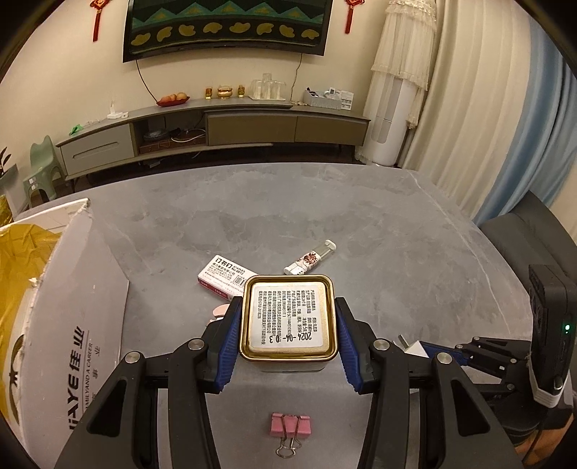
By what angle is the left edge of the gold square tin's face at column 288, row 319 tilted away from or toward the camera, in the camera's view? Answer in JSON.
{"direction": "away", "degrees": 1}
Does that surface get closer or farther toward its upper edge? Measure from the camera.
Farther.
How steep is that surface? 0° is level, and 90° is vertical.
8 degrees.
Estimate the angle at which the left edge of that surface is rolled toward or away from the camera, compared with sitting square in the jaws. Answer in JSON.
{"direction": "away", "degrees": 1}
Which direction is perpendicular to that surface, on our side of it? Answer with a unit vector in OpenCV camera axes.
[-0.01, -0.71, -0.70]
